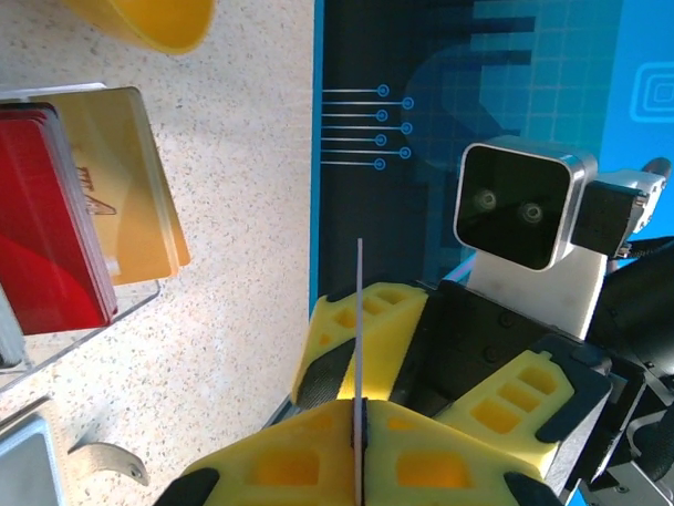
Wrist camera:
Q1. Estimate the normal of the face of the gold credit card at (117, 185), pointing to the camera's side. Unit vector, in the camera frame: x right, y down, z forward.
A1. x=0.30, y=0.39, z=-0.87

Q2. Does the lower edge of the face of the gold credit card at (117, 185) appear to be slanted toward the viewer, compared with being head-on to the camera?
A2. No

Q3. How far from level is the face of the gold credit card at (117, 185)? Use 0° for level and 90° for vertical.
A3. 58°

